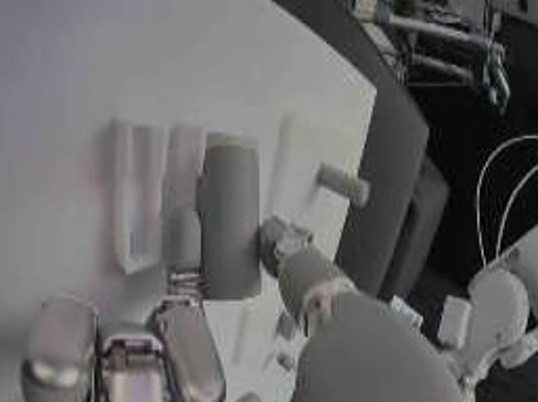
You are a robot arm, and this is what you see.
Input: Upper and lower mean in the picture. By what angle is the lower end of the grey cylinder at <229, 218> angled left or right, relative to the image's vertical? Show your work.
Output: Ends: lower <228, 298>; upper <230, 136>
Result: Left by 1 degree.
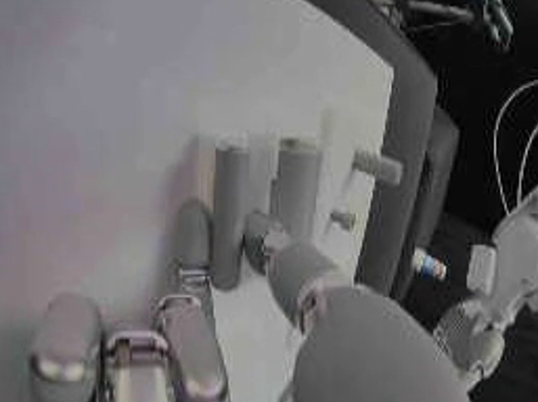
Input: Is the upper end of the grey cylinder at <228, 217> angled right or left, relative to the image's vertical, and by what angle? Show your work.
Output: Ends: upper <234, 144>; lower <223, 290>
Result: Right by 4 degrees.
